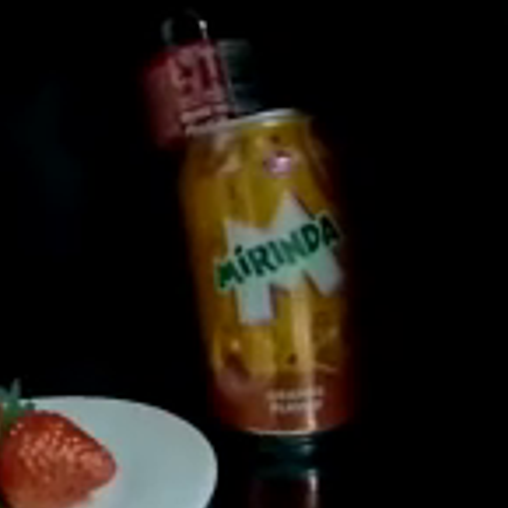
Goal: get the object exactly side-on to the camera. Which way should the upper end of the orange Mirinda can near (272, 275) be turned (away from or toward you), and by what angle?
Turn it 7 degrees away from me
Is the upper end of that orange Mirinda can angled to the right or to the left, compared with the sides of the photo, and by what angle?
7 degrees left
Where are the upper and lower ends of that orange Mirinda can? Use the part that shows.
(245, 116) and (286, 436)
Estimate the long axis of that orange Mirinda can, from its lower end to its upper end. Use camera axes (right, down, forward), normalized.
[-0.14, -0.99, -0.07]
